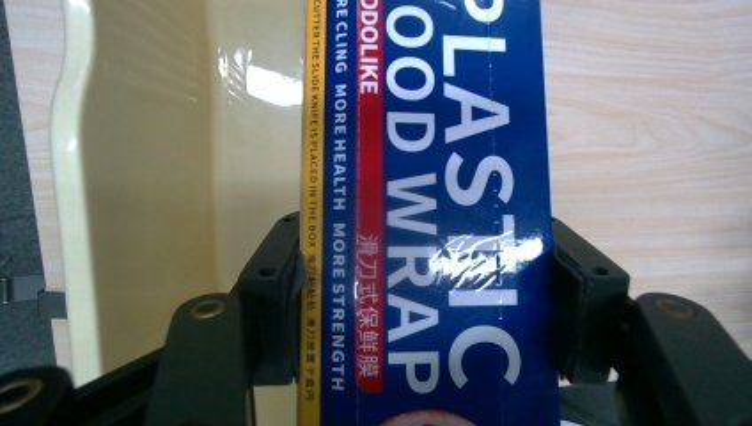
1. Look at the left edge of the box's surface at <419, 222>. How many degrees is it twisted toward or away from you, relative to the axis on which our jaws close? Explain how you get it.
Normal (right, down, forward): x=0.06, y=-0.14, z=-0.99
Line between the fingertips: x=1.00, y=0.00, z=0.00
Result: 3° toward me
